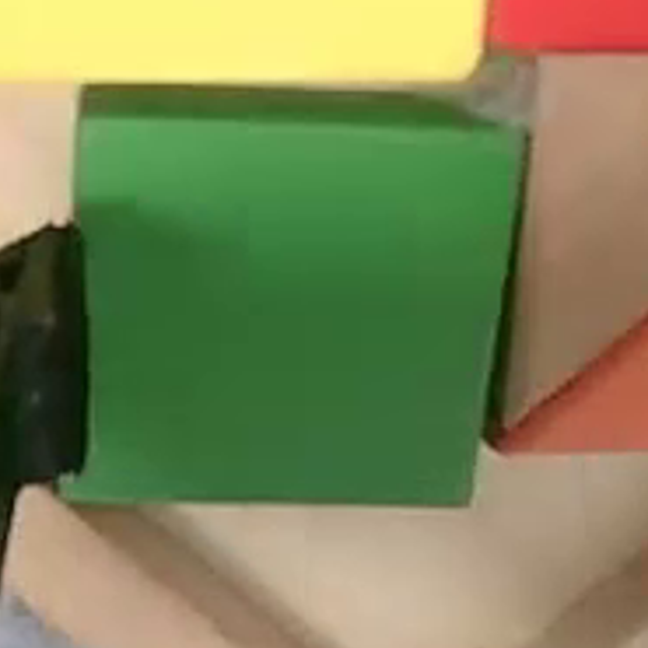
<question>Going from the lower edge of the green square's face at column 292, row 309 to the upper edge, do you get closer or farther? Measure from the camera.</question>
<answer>closer</answer>
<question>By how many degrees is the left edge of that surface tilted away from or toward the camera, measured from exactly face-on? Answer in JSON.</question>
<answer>{"direction": "toward", "degrees": 7}</answer>
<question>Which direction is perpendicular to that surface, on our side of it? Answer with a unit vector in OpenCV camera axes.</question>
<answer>(0.12, 0.47, -0.87)</answer>
